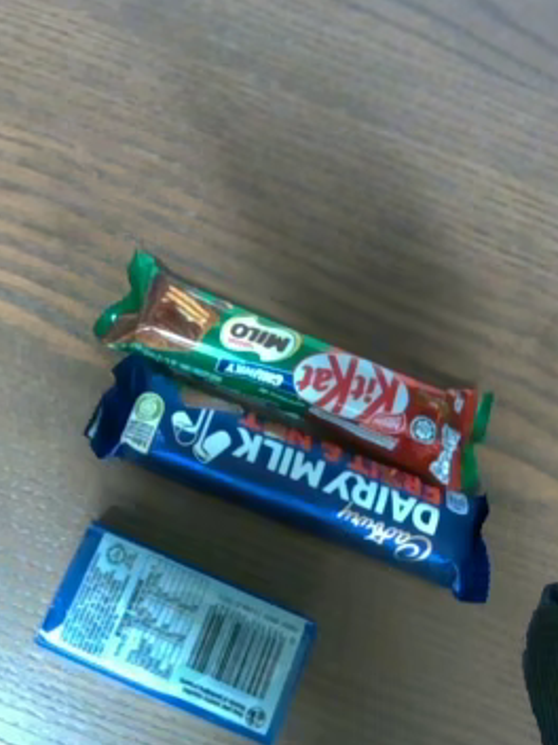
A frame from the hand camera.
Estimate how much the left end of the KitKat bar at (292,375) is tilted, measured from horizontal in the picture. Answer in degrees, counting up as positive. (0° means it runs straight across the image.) 24
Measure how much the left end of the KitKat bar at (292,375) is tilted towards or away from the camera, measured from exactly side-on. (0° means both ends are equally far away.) Towards by 7°.
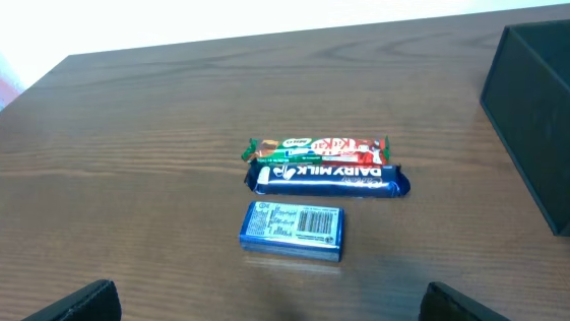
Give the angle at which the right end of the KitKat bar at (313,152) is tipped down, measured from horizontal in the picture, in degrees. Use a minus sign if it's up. 1
